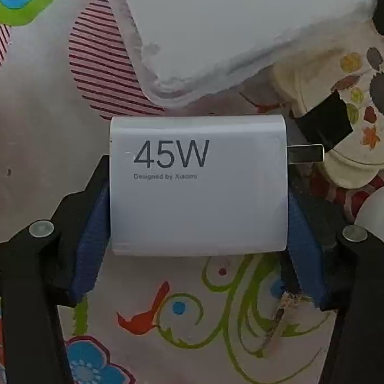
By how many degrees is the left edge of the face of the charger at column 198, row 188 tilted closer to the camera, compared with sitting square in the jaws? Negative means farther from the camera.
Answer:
0
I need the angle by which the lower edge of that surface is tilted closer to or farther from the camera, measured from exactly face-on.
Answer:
5° farther from the camera.
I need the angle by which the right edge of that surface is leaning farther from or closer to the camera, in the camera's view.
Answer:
1° farther from the camera.
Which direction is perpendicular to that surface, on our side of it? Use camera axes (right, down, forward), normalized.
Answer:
x=0.00, y=0.09, z=-1.00
